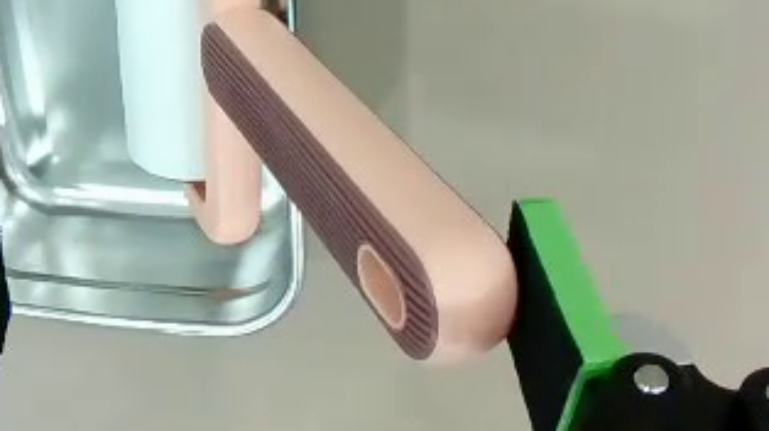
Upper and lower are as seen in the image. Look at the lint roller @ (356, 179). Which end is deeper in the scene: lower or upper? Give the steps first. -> Ends: lower (501, 340); upper (213, 16)
Axis, upper to lower (right, down, forward): (0.44, 0.50, -0.74)
Result: the upper end
